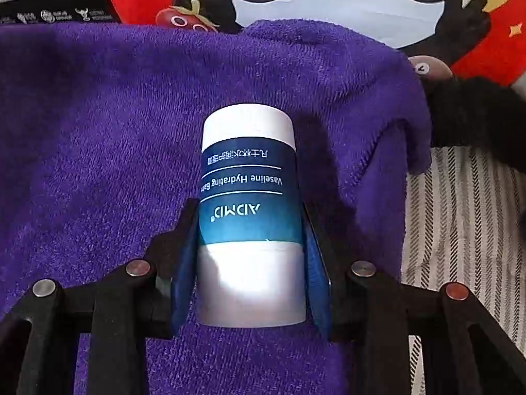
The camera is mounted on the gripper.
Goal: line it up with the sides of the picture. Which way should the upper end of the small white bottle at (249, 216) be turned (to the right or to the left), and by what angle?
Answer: turn it 2 degrees to the right
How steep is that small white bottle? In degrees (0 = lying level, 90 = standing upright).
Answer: 5 degrees
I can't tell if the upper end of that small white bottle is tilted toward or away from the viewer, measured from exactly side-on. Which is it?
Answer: away from the viewer
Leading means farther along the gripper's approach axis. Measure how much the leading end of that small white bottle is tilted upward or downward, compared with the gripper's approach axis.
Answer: 45 degrees upward
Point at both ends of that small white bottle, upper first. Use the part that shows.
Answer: (246, 103) and (252, 327)
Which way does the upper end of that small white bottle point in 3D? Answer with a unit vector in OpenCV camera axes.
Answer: x=-0.04, y=-0.95, z=0.31
